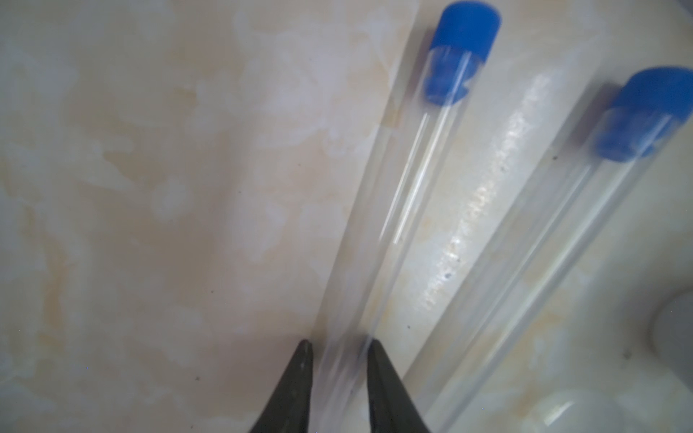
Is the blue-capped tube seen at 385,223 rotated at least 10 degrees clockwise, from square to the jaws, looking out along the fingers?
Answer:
yes
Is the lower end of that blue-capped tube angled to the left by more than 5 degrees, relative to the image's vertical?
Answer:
yes
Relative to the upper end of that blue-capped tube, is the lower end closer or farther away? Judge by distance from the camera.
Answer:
farther away
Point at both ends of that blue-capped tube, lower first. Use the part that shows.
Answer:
304,426 and 472,0
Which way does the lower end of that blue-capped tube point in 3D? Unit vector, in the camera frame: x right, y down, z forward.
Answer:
[-0.34, 0.91, 0.24]
